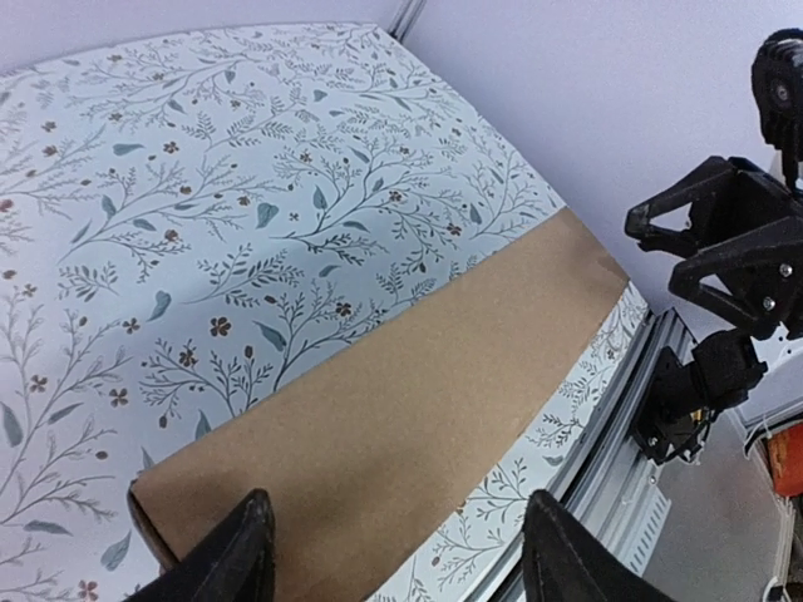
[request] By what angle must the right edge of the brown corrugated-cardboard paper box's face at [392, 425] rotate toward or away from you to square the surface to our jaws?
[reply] Turn it 23 degrees toward me.
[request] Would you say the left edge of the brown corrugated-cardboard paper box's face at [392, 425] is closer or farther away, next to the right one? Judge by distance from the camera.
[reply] Closer.
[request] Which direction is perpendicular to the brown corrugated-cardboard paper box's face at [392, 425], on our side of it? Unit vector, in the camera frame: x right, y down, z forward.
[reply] x=0.39, y=-0.55, z=-0.74
